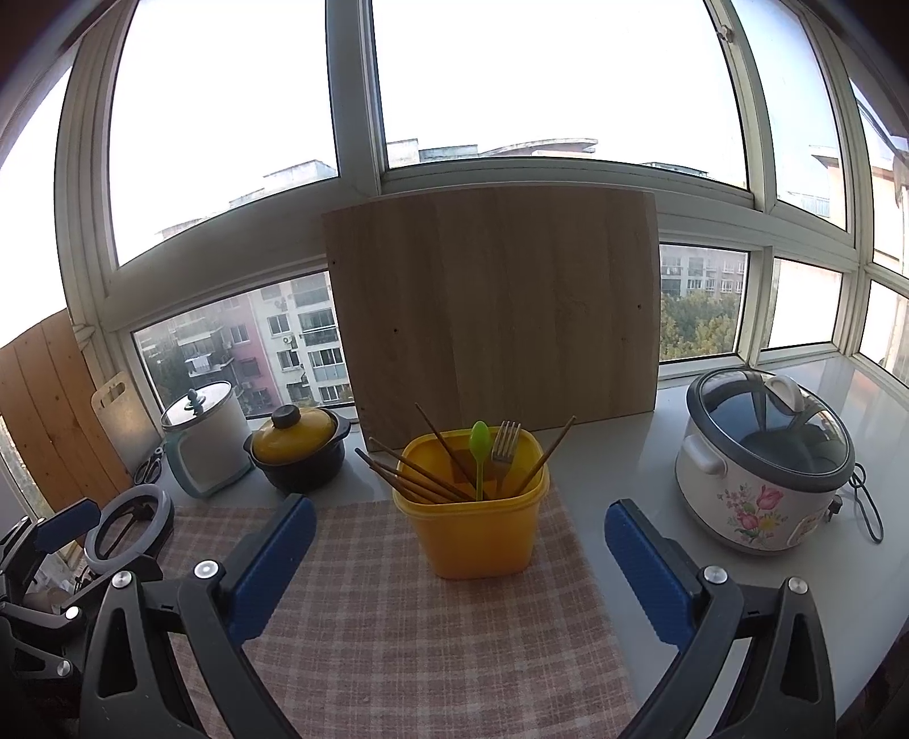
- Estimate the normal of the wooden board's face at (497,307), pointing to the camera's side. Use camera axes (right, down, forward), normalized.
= (0.05, 0.30, -0.95)
